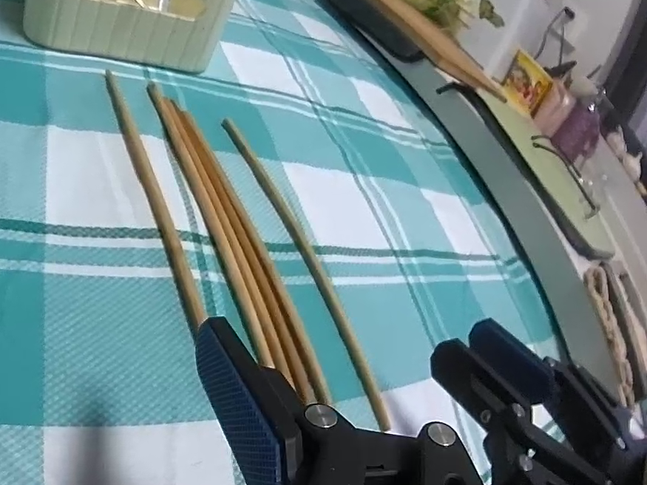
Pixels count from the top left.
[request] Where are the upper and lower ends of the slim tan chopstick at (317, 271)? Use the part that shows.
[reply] (226, 119) and (387, 430)
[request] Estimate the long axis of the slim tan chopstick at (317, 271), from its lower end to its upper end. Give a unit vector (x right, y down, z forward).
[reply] x=-0.49, y=-0.80, z=0.35
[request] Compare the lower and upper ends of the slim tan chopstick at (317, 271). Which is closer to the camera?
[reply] The lower end
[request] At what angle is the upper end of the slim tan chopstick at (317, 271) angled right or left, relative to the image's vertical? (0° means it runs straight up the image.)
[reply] Left by 27°
